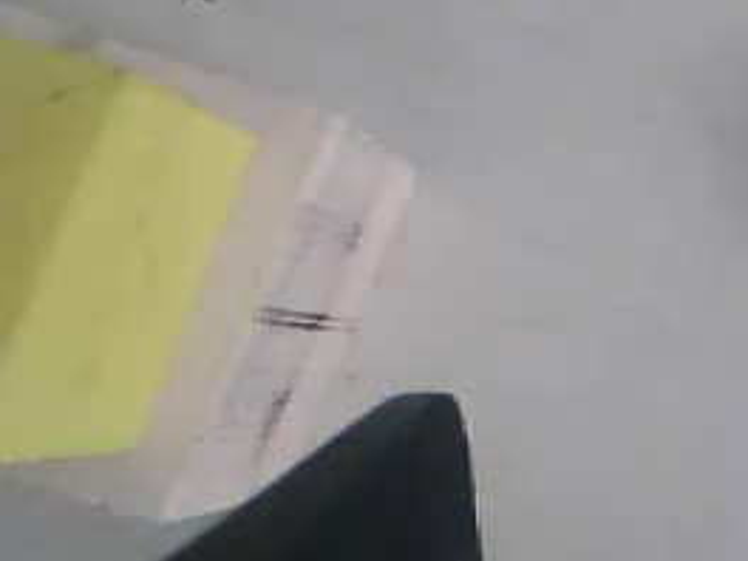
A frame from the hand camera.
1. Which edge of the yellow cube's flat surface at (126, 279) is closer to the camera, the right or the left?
Left.
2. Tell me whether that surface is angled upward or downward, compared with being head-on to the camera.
Down.
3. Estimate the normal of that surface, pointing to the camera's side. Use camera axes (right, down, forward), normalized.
x=0.90, y=0.34, z=-0.28
